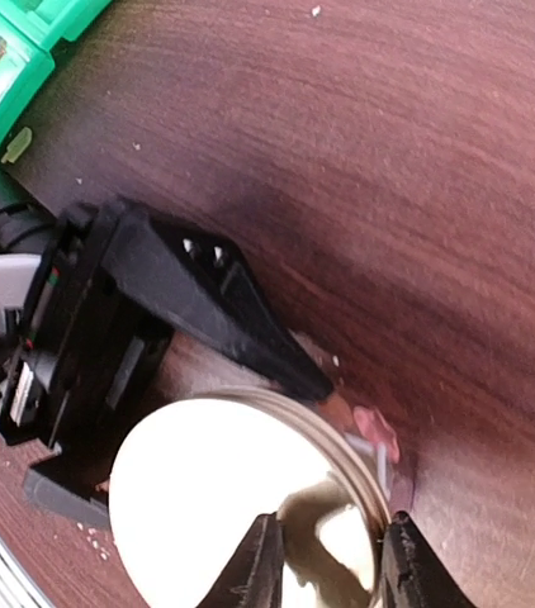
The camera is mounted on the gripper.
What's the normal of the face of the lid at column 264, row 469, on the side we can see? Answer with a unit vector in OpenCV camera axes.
(-0.43, -0.07, -0.90)

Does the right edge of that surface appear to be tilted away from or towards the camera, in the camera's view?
towards

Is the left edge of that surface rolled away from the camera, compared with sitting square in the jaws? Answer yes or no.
yes

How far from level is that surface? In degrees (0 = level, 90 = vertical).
1°

